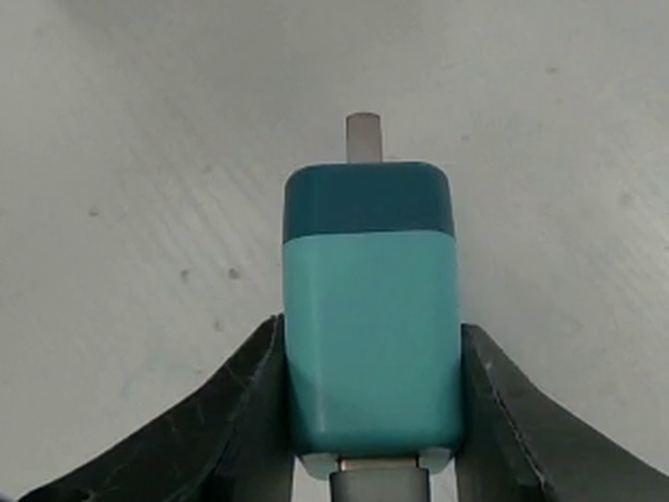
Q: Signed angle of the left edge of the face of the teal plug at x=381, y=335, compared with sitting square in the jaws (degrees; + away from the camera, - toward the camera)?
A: -1
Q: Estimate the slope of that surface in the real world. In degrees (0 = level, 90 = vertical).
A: 19°
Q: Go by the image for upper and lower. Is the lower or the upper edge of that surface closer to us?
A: lower
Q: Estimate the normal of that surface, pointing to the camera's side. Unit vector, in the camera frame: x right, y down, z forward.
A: (-0.04, -0.28, -0.96)
